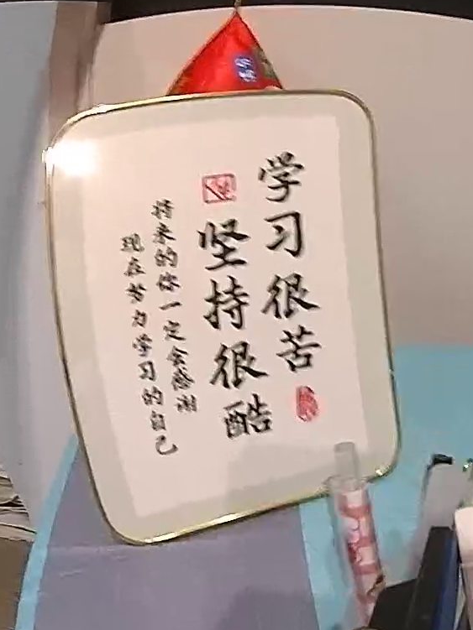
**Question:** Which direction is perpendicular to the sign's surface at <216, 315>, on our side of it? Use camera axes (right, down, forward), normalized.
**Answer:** (0.13, 0.01, -0.99)

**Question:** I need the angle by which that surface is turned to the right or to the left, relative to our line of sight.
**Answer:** Right by 5 degrees

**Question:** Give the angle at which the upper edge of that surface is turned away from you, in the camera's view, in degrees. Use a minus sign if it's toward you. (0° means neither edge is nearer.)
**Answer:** -1

